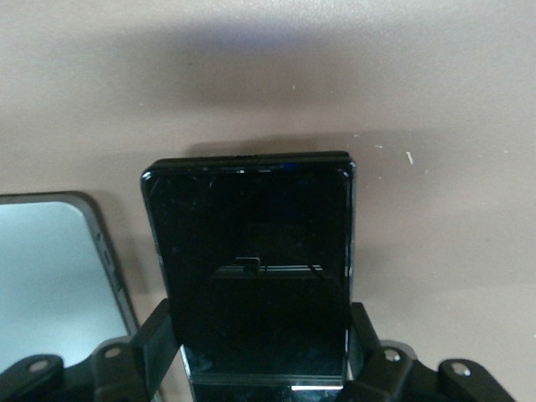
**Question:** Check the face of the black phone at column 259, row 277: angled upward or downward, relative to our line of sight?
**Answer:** down

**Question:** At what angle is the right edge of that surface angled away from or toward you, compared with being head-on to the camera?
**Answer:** toward by 7°

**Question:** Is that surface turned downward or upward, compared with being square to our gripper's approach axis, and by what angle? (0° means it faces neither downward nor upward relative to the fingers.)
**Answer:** down by 15°

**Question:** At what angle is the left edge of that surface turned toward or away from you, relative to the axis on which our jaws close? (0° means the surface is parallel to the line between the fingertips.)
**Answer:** away by 2°

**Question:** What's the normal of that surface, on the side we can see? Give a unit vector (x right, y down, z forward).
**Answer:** (-0.08, 0.41, -0.91)

